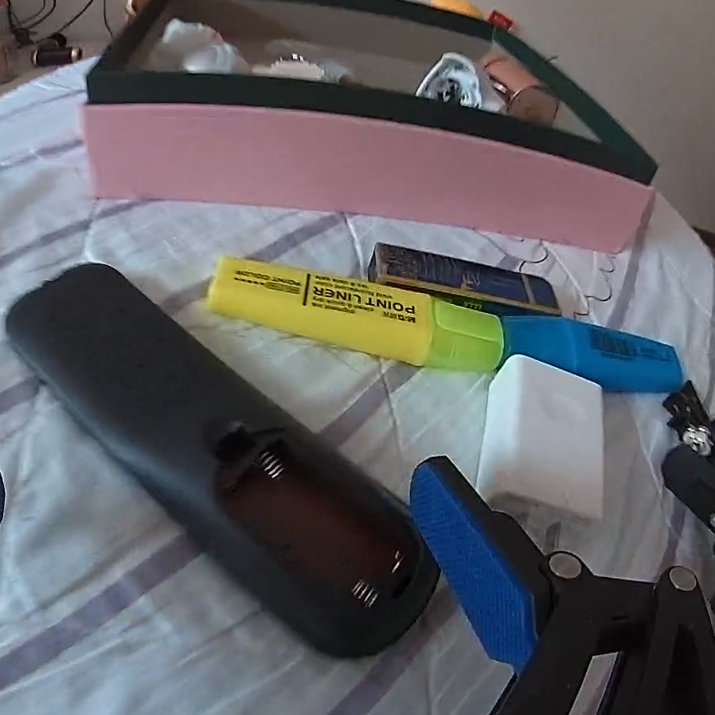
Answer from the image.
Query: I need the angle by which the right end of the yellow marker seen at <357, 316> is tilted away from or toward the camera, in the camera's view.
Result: Away by 6 degrees
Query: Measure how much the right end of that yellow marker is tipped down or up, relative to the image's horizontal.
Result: Down by 14 degrees
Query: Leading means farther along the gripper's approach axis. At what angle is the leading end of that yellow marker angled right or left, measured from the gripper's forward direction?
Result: Left by 74 degrees
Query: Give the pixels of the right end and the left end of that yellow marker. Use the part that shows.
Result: <502, 353> and <210, 281>
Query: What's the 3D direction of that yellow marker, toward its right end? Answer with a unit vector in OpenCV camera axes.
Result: x=0.96, y=0.24, z=0.12
